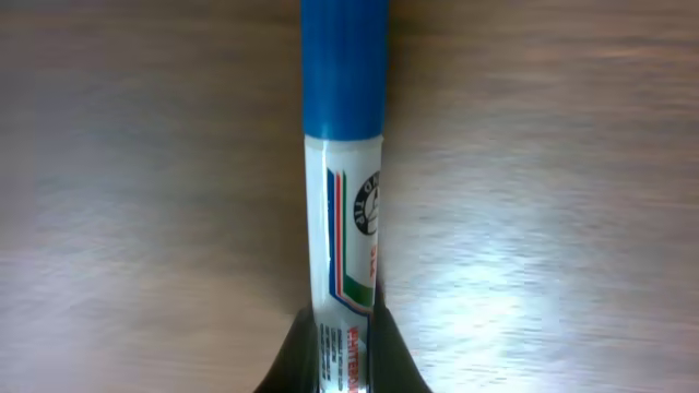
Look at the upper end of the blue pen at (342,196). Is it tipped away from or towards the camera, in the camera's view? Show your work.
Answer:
Ends: upper (344,0); lower (340,392)
Axis, lower to upper (right, down, forward): (0.02, -0.96, -0.29)
Result: towards
